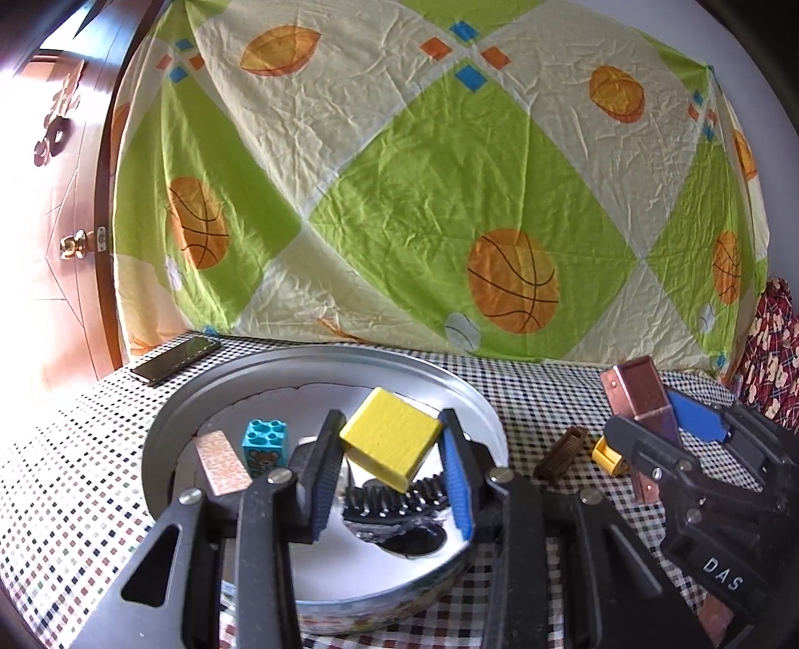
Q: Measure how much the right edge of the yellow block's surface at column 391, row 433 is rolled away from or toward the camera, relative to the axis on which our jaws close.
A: Toward by 1°.
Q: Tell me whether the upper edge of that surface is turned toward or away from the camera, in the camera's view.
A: Away.
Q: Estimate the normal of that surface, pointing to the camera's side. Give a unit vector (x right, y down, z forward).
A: x=0.03, y=-0.65, z=-0.76
